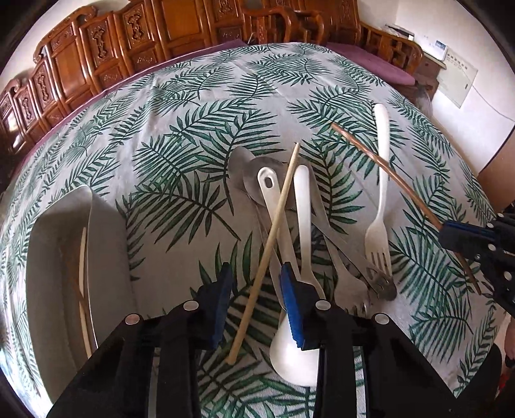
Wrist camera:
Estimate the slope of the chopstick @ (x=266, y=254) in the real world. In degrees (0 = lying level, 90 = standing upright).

5°

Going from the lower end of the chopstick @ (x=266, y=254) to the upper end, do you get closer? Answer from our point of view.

no

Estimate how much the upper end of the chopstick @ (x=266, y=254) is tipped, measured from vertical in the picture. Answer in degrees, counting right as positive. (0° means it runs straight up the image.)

17

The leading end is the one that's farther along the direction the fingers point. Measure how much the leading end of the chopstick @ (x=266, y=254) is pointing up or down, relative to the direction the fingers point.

up by 55°

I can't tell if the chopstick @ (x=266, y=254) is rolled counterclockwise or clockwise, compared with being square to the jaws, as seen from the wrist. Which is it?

clockwise

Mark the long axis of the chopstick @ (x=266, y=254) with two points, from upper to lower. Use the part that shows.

(x=298, y=142) and (x=230, y=364)

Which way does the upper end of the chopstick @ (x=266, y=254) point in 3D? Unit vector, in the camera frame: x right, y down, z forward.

(0.30, -0.88, 0.37)

